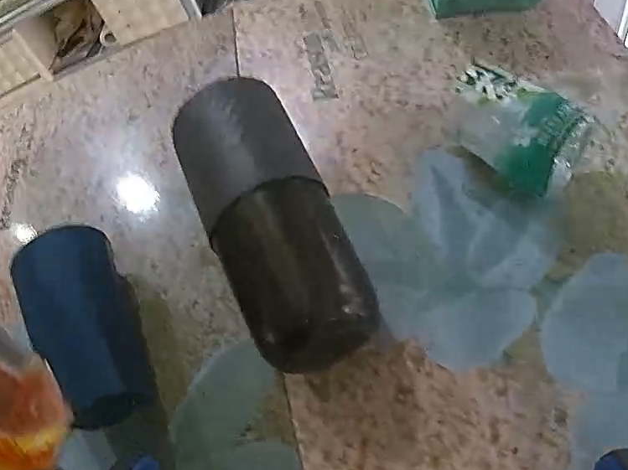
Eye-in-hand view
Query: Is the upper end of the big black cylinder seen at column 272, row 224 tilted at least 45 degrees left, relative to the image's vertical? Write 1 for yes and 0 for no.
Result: 0
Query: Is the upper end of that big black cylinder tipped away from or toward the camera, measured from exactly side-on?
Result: Away
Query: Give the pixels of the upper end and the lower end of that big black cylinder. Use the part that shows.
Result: column 217, row 80 and column 332, row 367
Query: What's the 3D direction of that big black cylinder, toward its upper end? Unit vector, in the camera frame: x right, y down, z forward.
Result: x=-0.37, y=-0.83, z=0.42
